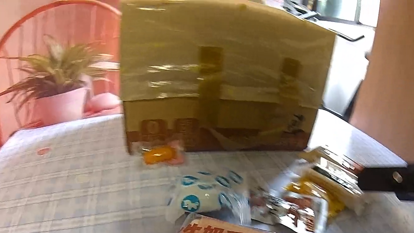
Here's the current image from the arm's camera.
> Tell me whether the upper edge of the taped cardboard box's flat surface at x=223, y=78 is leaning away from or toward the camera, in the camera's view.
Toward
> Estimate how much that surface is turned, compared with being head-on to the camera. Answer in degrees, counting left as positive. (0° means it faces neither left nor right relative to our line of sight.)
-15
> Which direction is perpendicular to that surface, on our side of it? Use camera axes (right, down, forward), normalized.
(0.20, 0.35, -0.91)
